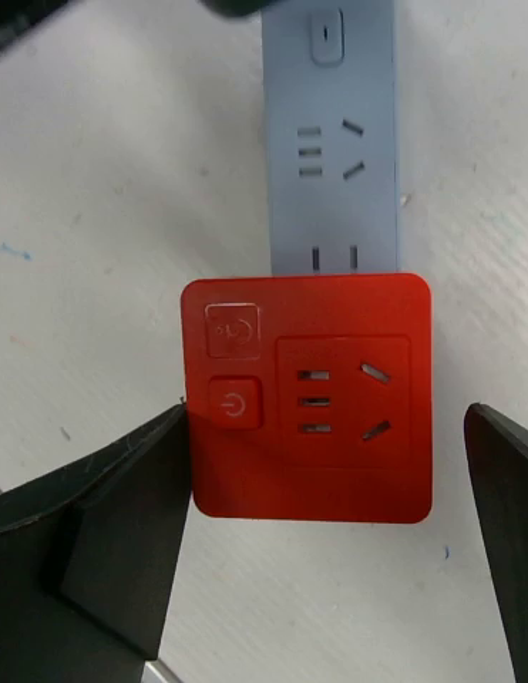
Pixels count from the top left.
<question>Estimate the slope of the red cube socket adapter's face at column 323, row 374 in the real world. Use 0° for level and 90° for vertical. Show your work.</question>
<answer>Normal (right, down, forward): (-0.25, 0.10, -0.96)
Up: (-0.26, 0.10, -0.96)
Result: 0 degrees</answer>
